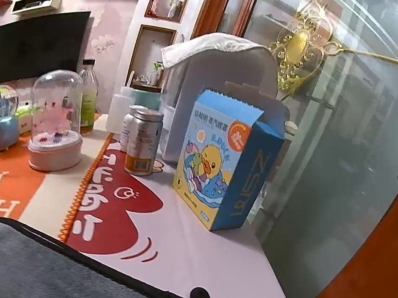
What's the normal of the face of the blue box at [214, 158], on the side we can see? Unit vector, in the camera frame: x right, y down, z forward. [-0.80, -0.08, -0.59]
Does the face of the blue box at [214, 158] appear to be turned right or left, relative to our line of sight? left
